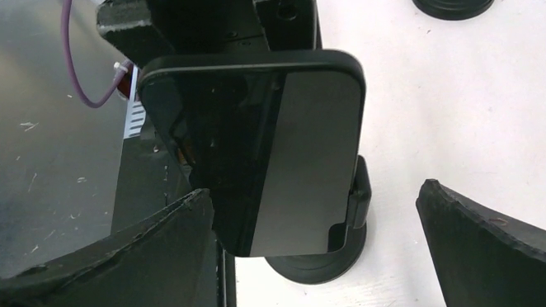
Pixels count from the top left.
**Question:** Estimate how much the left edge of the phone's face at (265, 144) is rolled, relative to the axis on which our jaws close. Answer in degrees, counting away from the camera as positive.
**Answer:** -2

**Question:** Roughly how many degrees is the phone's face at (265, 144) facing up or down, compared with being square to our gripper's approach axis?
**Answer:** Down by 1°.

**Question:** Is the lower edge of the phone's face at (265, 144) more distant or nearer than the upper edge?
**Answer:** More distant.

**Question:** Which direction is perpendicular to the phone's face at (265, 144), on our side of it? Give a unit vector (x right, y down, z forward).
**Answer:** [-0.03, 0.79, -0.61]

